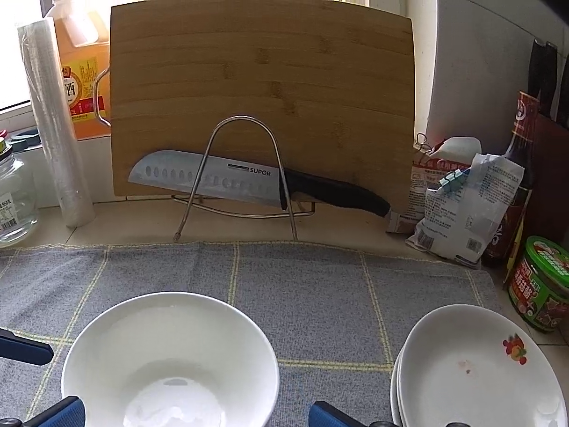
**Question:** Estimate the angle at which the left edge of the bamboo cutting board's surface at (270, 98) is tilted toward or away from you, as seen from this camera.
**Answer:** toward by 2 deg

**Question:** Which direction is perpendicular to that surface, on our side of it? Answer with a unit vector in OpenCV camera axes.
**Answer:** x=0.06, y=0.19, z=-0.98

